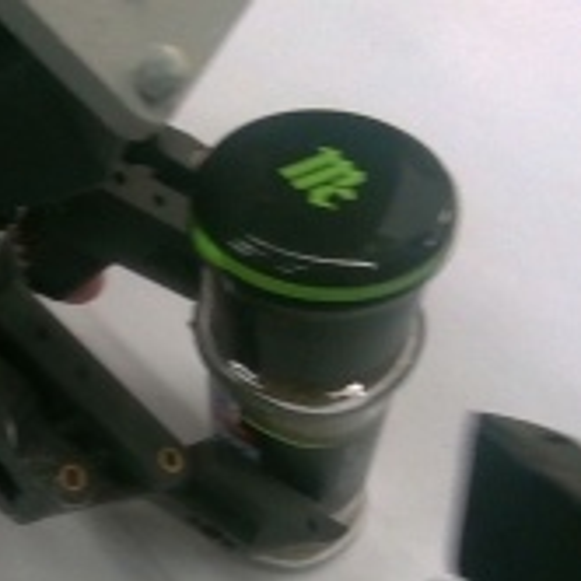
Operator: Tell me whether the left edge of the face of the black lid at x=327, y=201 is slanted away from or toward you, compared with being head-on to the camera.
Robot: toward
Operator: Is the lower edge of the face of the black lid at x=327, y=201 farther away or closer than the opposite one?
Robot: closer
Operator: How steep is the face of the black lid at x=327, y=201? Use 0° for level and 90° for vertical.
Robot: 2°
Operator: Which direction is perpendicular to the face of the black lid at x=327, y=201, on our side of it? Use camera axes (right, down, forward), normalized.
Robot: (0.08, -0.64, -0.76)
